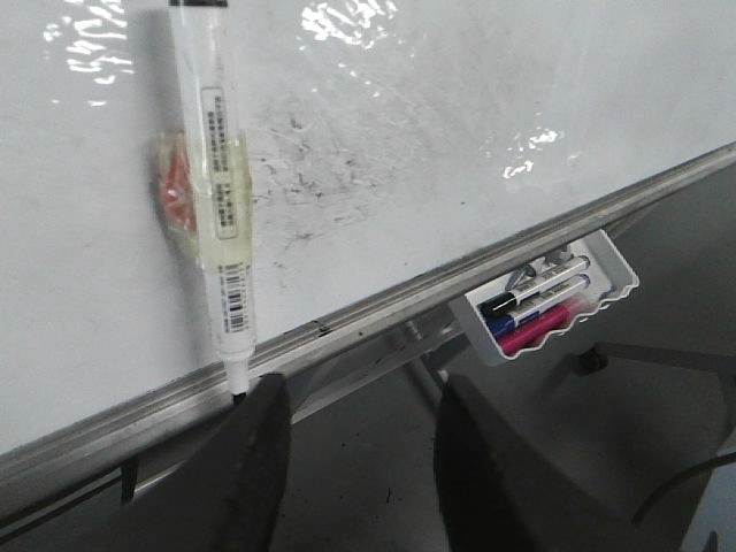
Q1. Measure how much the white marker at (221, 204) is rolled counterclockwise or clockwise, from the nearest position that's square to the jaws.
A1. 3 deg counterclockwise.

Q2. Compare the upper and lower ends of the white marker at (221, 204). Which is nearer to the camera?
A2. The upper end.

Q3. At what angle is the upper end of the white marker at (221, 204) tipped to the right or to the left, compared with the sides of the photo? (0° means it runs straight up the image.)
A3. 6 deg to the left.

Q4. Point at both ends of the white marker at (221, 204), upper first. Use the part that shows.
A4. (200, 0) and (239, 394)

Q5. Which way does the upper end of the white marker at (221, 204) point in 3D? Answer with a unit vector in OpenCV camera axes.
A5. (0.00, -0.92, -0.39)

